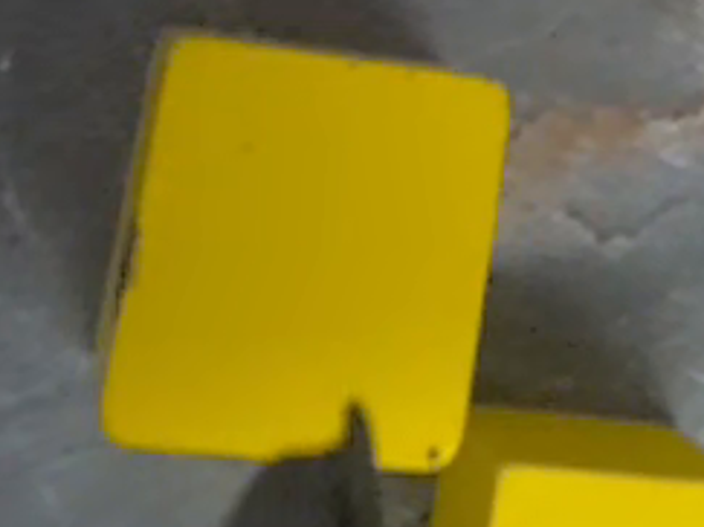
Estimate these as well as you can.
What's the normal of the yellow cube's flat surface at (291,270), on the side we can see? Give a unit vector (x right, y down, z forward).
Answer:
(0.12, 0.15, -0.98)
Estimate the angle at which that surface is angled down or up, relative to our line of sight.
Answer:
9 deg down
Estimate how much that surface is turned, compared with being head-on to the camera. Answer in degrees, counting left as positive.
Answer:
-6
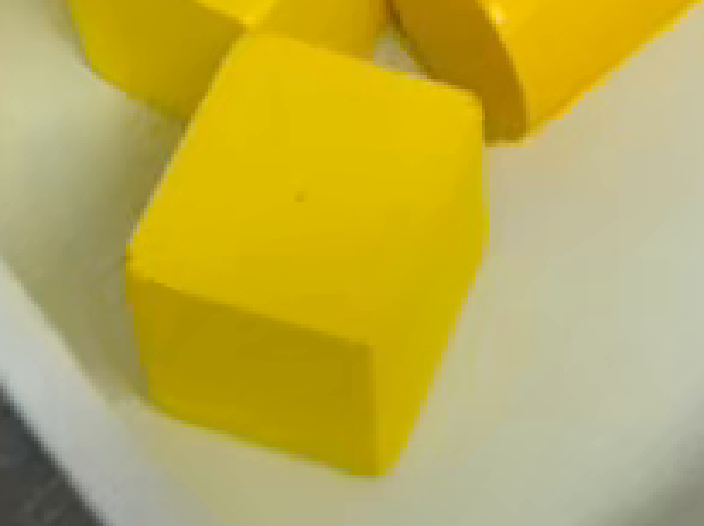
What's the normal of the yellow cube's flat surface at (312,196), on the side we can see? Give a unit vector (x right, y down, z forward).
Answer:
(-0.07, -0.45, -0.89)
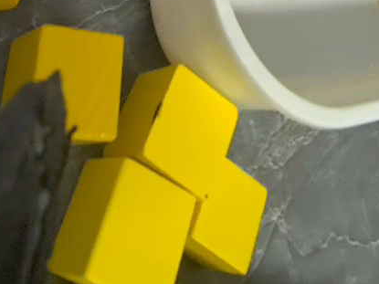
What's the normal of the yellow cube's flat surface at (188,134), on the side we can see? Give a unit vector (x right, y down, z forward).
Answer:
(0.55, 0.00, -0.83)
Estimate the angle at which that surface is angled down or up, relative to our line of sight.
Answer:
1 deg up
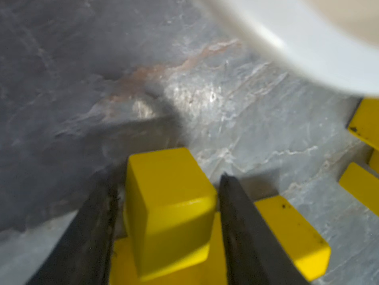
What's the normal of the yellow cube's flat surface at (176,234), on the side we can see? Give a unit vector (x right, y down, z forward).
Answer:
(0.40, 0.51, -0.76)
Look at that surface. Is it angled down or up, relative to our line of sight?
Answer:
Down
